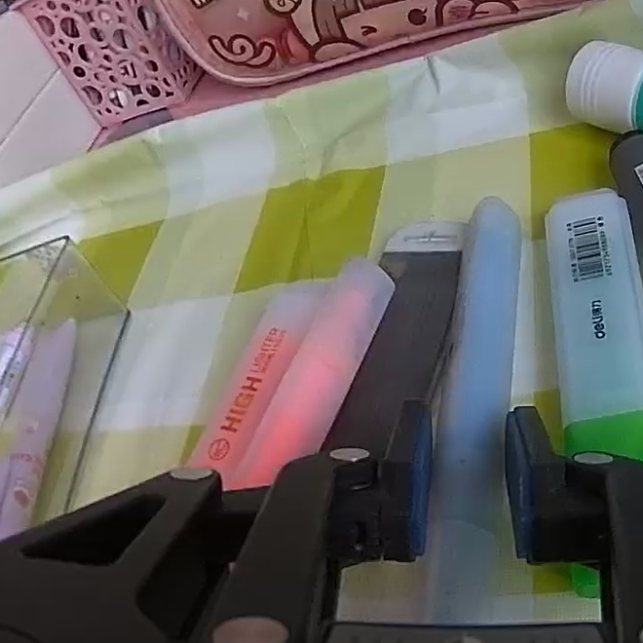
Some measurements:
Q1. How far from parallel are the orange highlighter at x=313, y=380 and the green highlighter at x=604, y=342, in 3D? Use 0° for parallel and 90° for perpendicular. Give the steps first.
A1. Ends: lower x=252, y=497; upper x=376, y=263
Axis, upper to lower (right, down, forward): [-0.44, 0.78, -0.44]
Other ends: upper x=584, y=192; lower x=619, y=491
Other axis, lower to upper: [0.15, -0.79, 0.60]
Result: 19°.

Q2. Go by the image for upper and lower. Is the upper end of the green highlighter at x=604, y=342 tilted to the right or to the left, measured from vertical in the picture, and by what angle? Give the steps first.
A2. Ends: upper x=584, y=192; lower x=619, y=491
Result: 7° left.

